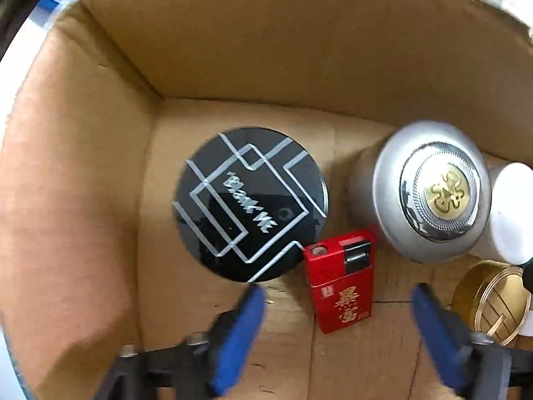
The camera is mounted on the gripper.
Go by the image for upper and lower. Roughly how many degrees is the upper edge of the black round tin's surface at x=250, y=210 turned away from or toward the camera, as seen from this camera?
away by 1°
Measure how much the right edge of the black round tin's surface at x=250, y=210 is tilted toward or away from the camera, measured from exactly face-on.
toward by 7°
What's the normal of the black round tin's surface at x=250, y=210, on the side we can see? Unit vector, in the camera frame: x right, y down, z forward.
[-0.06, -0.06, -1.00]
